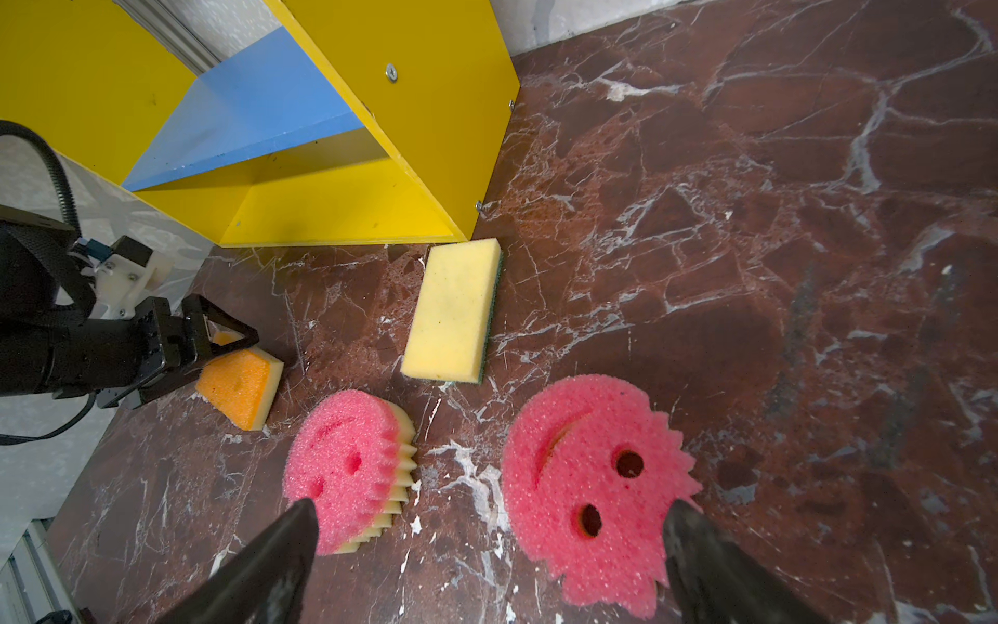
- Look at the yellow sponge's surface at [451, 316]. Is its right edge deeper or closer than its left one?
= closer
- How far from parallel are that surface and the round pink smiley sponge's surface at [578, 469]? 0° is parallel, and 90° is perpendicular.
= 1 deg
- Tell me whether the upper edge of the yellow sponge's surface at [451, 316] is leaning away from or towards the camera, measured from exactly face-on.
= away from the camera
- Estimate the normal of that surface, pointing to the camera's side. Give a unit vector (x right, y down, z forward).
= x=-0.40, y=-0.41, z=-0.82
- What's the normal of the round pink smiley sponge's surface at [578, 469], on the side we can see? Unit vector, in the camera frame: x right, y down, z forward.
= x=-0.41, y=-0.42, z=-0.81
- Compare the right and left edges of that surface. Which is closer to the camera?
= the right edge
